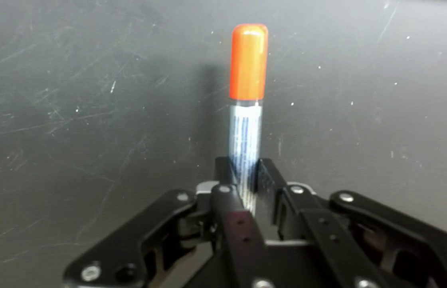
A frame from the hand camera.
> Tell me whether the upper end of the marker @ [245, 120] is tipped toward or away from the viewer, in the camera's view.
Toward
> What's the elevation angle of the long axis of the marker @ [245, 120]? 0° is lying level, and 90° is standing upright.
0°
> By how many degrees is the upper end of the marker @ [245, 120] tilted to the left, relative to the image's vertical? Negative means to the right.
-2
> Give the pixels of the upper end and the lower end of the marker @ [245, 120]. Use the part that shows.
[248, 24] and [243, 212]
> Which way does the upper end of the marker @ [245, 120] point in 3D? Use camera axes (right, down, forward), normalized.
[0.01, -0.96, -0.30]
